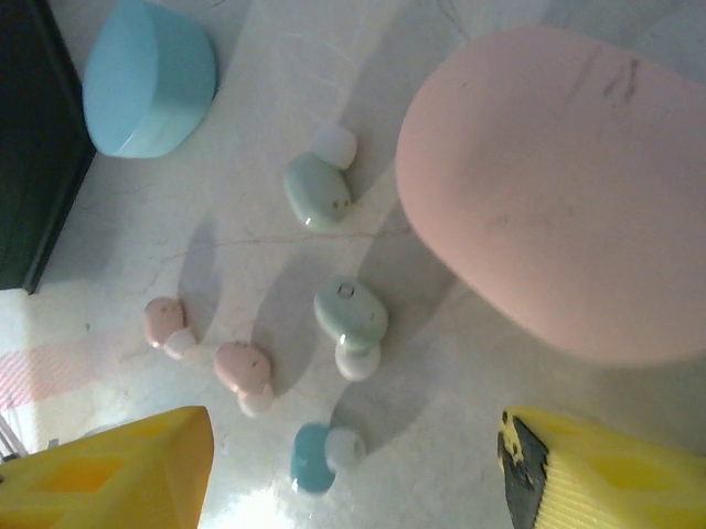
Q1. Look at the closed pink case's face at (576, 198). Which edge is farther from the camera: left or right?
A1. The left edge.

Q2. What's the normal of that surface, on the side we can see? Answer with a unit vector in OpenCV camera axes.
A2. (-0.60, 0.16, -0.78)

